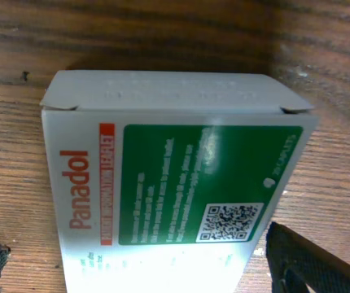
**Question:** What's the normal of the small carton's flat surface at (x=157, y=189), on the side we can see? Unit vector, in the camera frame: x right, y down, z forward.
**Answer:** (0.20, 0.55, -0.81)

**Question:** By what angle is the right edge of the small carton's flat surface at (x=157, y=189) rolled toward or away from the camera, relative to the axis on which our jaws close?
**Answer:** Away by 3 degrees.

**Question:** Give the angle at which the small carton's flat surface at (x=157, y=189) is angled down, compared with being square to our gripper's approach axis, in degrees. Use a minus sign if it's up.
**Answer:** 9

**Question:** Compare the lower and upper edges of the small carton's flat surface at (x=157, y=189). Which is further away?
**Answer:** Lower.

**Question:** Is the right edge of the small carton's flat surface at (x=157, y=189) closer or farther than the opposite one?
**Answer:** Farther.

